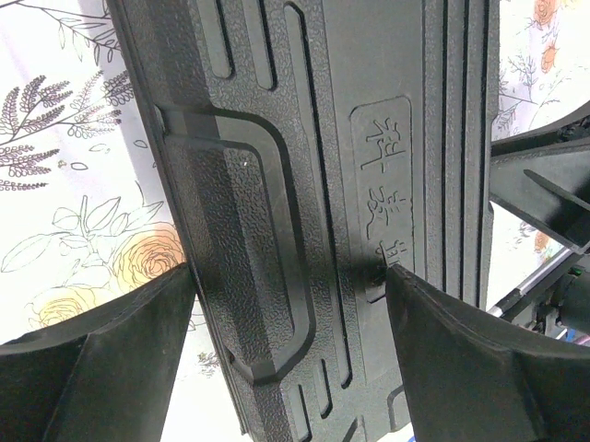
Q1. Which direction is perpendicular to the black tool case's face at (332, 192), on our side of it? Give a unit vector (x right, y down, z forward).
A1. x=0.50, y=0.24, z=-0.83

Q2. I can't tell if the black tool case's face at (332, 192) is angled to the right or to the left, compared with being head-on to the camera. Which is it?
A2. Right.

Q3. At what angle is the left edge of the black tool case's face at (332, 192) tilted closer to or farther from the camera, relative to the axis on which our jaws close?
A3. 30° closer.

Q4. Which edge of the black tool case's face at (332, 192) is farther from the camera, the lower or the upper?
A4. Lower.

